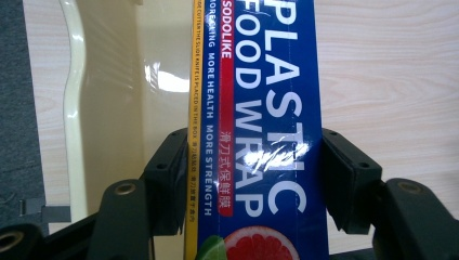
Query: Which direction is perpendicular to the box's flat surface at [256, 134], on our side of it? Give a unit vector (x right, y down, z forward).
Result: x=0.10, y=-0.19, z=-0.98
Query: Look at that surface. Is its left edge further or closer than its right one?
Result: Closer
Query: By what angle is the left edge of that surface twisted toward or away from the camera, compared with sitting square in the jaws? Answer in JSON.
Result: {"direction": "toward", "degrees": 6}
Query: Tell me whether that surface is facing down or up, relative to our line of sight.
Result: Up
